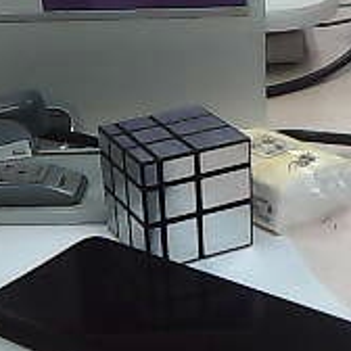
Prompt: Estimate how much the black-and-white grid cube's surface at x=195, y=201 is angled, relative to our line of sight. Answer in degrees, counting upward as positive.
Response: -23

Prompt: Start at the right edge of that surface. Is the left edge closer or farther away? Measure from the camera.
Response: closer

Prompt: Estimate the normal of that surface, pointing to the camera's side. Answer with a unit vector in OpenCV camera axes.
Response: [0.40, 0.33, -0.86]

